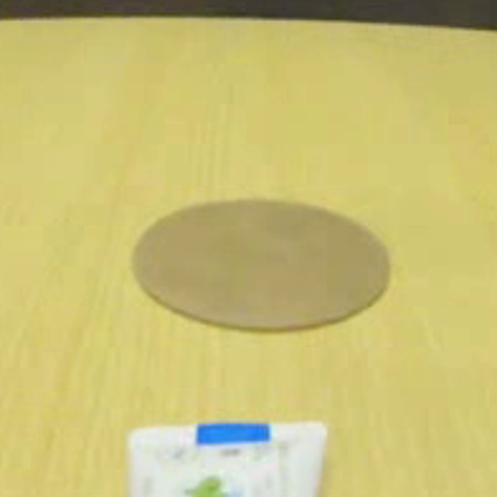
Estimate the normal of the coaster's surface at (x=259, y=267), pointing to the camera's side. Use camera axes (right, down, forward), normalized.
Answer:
x=0.03, y=-0.86, z=-0.51
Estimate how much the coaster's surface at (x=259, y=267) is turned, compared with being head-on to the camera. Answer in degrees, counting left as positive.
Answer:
-4
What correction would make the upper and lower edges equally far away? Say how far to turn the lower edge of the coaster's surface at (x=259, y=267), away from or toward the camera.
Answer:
turn it 58° away from the camera
